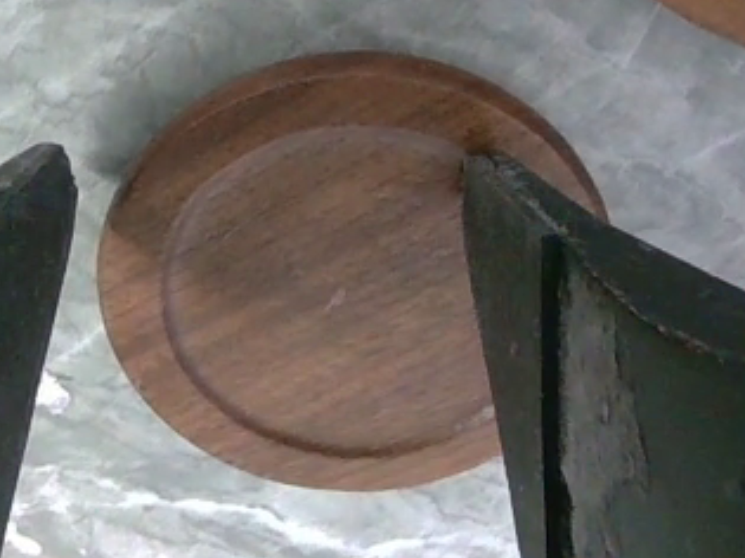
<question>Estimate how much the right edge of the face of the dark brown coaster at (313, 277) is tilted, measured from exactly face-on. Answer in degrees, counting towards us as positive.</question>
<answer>0</answer>
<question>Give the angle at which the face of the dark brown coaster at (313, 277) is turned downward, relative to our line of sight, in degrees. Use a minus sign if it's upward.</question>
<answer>36</answer>
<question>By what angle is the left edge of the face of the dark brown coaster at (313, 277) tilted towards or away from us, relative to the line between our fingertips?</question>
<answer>0 degrees</answer>
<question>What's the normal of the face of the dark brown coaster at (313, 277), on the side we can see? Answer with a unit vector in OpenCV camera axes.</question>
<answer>(0.06, 0.59, -0.81)</answer>
